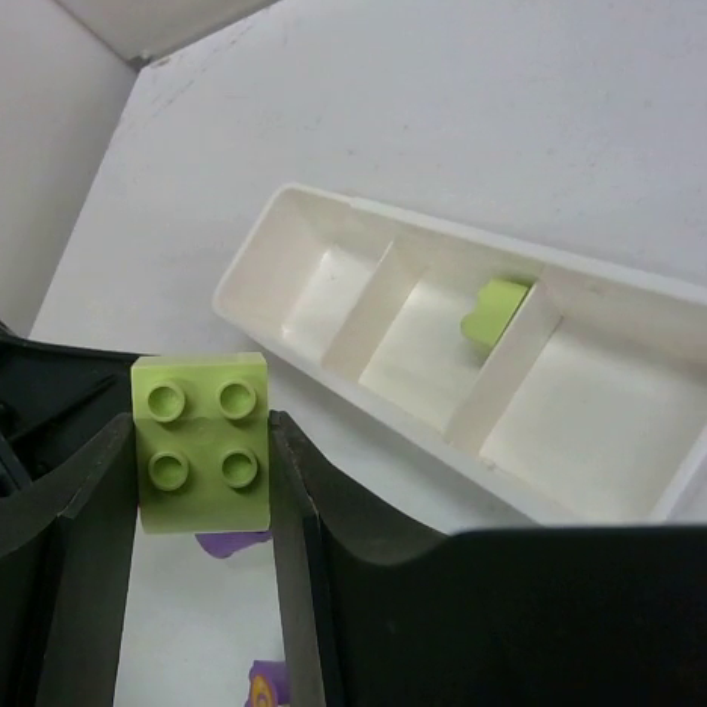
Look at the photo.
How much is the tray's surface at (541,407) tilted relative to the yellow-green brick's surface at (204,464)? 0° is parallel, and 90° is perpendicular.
53°
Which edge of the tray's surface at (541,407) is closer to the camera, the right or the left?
right
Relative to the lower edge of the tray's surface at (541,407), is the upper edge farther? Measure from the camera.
yep
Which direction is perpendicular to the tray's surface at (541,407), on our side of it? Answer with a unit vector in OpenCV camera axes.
[-0.54, -0.35, -0.76]
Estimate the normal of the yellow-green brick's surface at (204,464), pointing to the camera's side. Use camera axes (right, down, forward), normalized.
[0.21, 0.09, -0.97]
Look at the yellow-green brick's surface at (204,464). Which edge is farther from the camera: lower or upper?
lower
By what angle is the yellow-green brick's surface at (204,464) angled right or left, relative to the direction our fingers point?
1° right
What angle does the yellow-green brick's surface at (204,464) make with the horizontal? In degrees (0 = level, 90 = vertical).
53°
